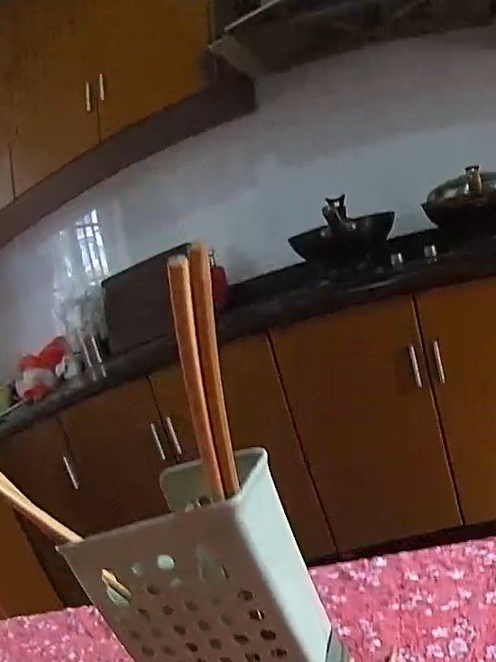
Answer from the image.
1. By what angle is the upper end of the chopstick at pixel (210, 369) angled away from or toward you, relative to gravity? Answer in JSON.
{"direction": "toward", "degrees": 28}
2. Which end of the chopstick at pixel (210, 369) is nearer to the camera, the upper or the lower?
Upper.
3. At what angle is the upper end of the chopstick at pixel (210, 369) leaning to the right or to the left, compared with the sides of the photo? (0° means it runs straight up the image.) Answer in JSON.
{"direction": "left", "degrees": 8}
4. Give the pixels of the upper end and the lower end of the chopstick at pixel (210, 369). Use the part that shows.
(199, 241) and (234, 496)
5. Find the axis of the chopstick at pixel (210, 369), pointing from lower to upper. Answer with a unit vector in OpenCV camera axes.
[-0.09, -0.85, -0.51]
